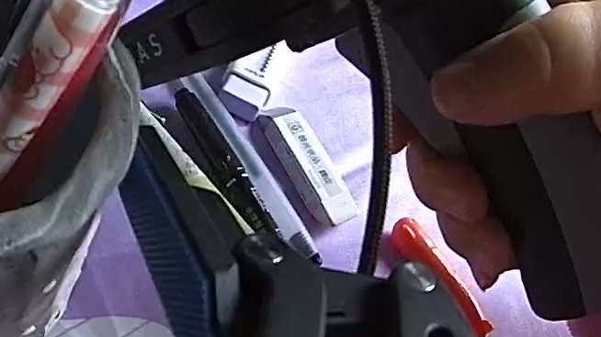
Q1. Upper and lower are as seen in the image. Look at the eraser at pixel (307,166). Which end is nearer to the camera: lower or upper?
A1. Lower.

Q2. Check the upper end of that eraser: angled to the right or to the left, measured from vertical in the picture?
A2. Left.

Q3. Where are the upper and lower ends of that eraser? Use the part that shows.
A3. (270,106) and (342,226)

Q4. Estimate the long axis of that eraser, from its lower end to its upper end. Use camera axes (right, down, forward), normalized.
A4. x=-0.51, y=-0.79, z=0.33

